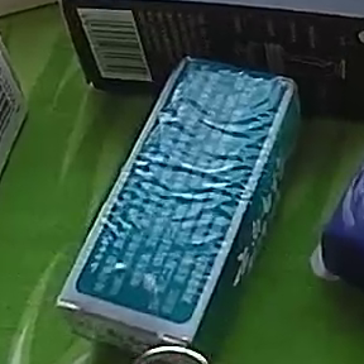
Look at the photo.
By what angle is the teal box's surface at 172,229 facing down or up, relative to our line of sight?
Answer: 28° up
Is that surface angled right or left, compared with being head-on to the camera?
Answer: left
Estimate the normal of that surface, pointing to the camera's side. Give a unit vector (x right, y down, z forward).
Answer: x=-0.17, y=-0.52, z=-0.84
